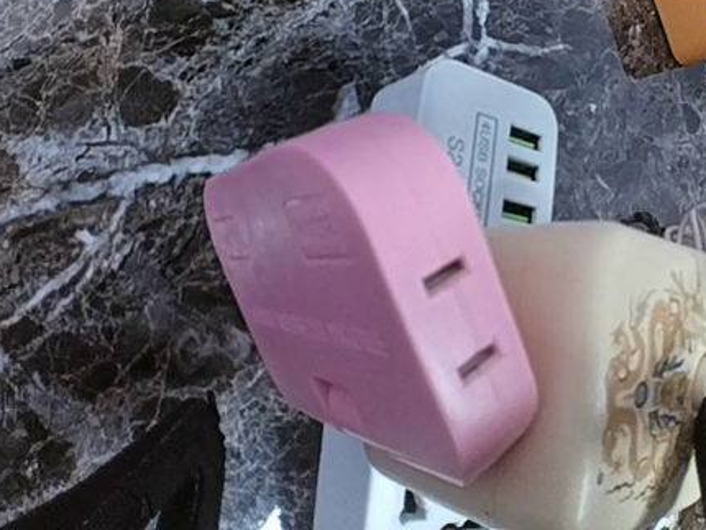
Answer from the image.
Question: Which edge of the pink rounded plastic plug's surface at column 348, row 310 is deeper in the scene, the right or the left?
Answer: The left edge.

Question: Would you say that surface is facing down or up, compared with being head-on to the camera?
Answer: Down.

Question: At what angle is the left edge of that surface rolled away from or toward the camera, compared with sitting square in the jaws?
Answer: Away from the camera by 42 degrees.

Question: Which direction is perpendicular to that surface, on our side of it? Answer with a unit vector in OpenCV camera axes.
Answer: (-0.77, 0.40, -0.49)

